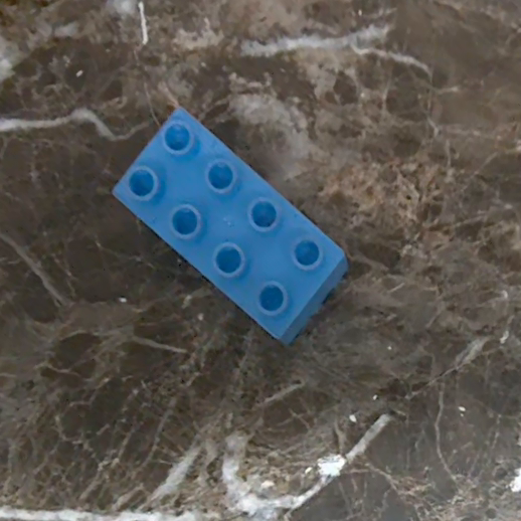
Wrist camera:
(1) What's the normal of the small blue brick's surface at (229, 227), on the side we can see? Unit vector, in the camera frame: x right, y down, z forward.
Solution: [-0.17, -0.19, -0.97]
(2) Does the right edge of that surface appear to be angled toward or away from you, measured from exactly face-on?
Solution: Toward me
